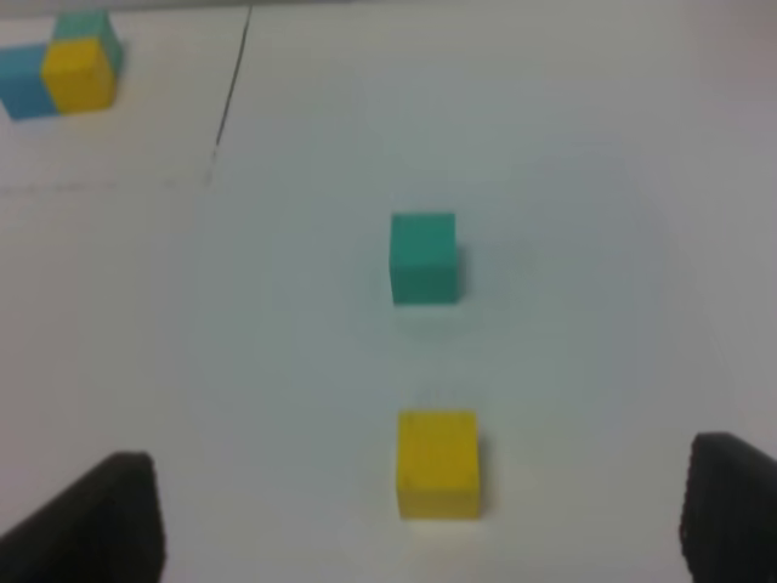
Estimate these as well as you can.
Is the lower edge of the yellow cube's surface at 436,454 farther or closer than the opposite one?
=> Closer.
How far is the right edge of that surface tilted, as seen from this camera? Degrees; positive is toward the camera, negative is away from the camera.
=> 2
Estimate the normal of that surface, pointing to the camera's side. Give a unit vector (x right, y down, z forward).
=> x=-0.09, y=-0.59, z=-0.81
